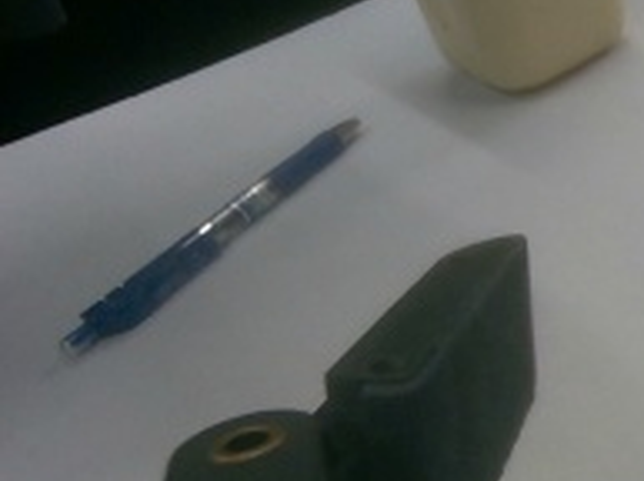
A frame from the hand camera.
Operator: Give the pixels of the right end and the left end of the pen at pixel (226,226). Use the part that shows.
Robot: (357,120) and (68,352)
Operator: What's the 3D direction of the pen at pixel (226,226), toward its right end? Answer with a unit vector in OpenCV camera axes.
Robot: [0.63, -0.65, 0.42]
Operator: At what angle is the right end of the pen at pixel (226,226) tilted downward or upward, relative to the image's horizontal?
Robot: upward by 39°
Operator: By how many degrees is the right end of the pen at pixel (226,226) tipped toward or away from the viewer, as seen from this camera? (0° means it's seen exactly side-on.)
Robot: away from the viewer by 23°
